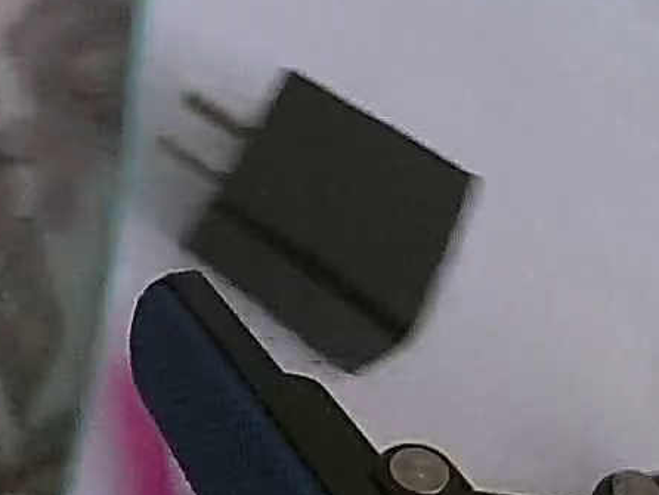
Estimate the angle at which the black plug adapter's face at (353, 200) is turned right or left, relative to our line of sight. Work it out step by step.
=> Normal (right, down, forward): x=0.36, y=-0.34, z=-0.87
Result: right by 24 deg
